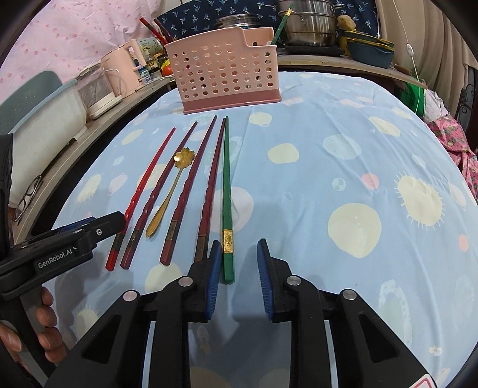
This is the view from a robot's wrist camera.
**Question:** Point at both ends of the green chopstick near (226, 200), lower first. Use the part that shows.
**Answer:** (228, 283) and (226, 116)

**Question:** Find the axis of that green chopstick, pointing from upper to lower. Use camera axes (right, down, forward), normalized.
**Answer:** x=0.05, y=0.73, z=-0.68

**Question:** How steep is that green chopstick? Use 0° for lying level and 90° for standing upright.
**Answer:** 1°

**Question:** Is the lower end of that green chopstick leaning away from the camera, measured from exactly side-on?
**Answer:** No

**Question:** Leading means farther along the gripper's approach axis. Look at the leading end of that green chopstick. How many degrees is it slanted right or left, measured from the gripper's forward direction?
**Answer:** Left by 4°

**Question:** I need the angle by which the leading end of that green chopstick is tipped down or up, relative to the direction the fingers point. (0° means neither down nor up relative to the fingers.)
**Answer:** Up by 35°

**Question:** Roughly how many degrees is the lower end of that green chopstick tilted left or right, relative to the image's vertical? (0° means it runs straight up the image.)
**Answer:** Right by 1°

